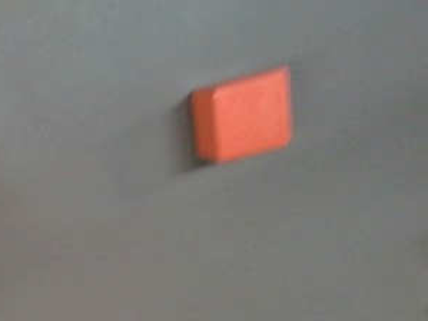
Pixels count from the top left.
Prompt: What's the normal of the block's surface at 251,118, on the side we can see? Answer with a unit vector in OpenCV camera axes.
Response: x=0.31, y=0.09, z=-0.95

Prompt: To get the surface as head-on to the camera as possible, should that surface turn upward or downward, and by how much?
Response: turn it 2 degrees upward

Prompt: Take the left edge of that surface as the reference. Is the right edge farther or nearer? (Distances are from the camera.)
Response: farther

